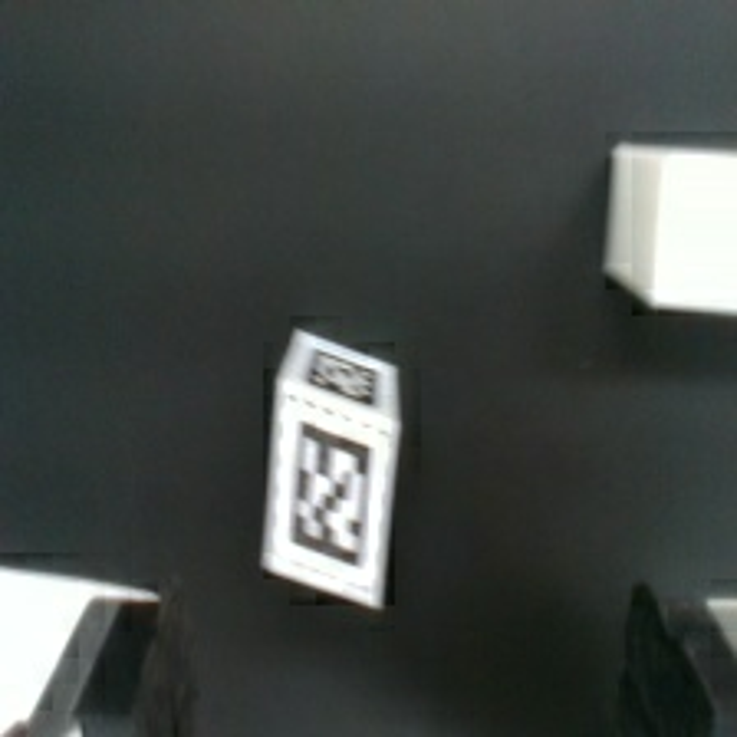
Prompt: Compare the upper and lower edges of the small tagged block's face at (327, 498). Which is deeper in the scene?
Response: The lower edge

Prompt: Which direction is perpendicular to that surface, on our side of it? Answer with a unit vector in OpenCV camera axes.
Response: x=-0.06, y=0.26, z=-0.96

